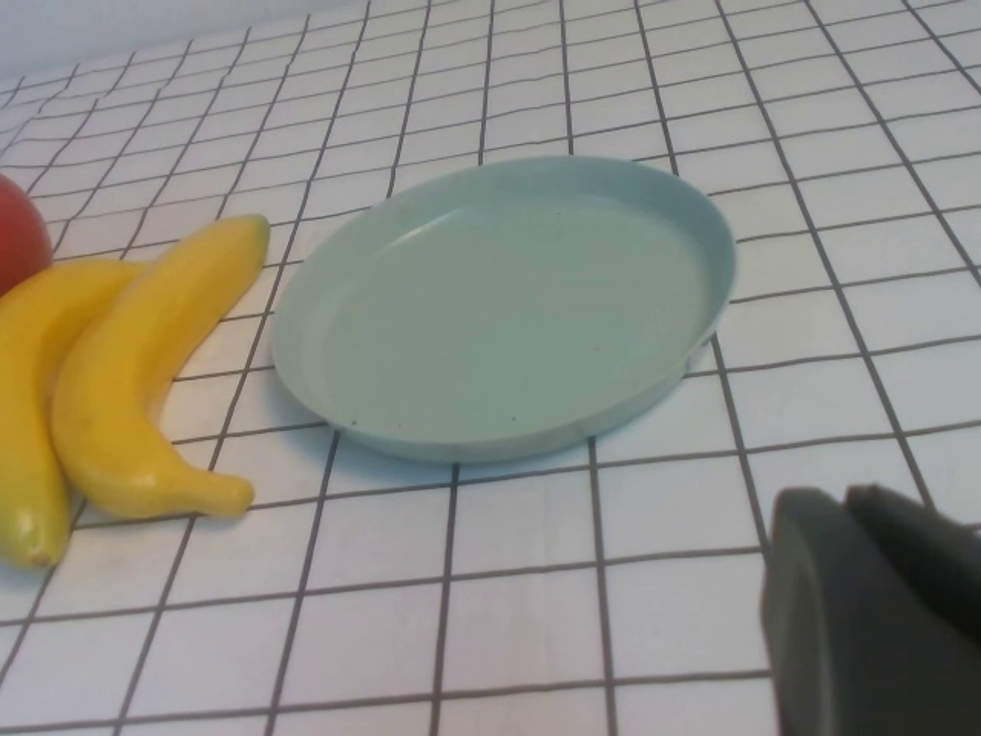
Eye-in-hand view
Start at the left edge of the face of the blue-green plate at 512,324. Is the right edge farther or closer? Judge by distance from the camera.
closer
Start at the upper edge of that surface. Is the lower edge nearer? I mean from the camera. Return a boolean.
true
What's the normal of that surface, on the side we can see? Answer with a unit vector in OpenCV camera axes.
x=-0.20, y=-0.75, z=-0.64
